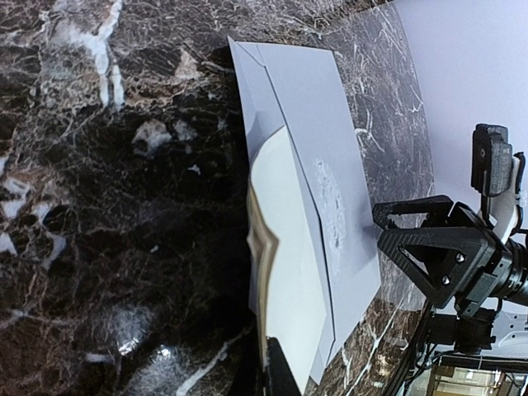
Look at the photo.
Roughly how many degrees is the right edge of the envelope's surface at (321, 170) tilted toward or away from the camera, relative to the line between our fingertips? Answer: away by 46 deg
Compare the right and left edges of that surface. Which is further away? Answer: right
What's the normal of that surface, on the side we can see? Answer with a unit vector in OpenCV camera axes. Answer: x=0.73, y=-0.04, z=-0.68
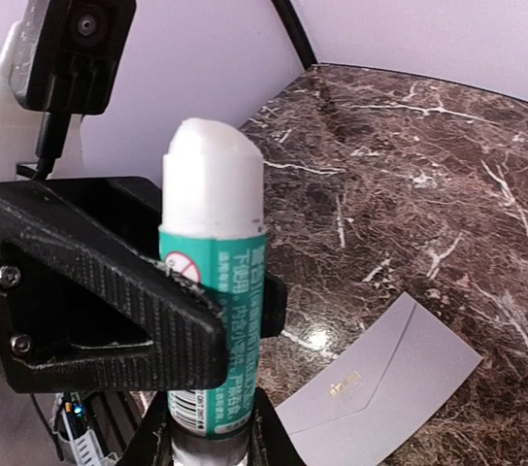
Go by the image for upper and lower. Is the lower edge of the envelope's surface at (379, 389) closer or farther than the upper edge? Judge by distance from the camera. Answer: closer
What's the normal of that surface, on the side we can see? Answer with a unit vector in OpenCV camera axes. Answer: x=-0.38, y=-0.59, z=-0.71
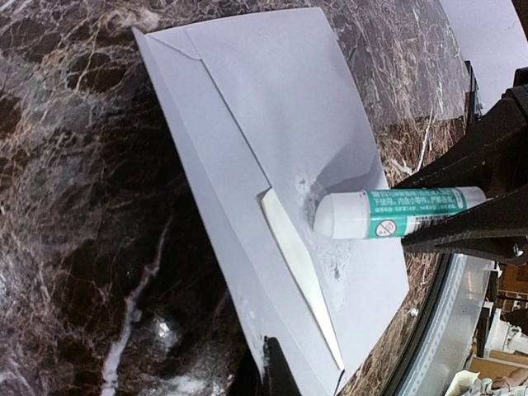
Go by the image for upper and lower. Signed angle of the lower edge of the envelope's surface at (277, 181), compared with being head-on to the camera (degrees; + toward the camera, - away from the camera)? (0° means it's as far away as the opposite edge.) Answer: 4
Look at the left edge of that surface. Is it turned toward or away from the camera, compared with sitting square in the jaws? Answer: toward
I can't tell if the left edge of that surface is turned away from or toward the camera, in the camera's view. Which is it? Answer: toward
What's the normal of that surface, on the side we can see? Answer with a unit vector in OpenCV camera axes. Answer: x=0.61, y=0.00, z=-0.79
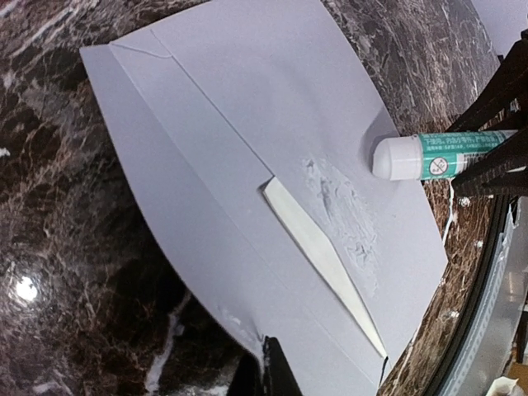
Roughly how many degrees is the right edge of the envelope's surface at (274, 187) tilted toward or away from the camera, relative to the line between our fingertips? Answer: away by 29 deg
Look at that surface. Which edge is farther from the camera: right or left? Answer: right
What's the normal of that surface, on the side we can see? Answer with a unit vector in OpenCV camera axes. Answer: x=0.50, y=-0.03, z=-0.87
